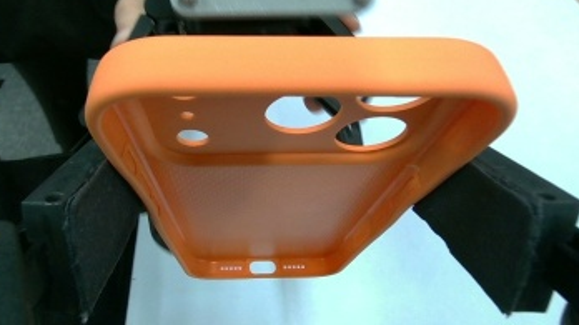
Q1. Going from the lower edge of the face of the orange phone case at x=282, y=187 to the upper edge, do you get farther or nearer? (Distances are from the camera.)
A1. Nearer.

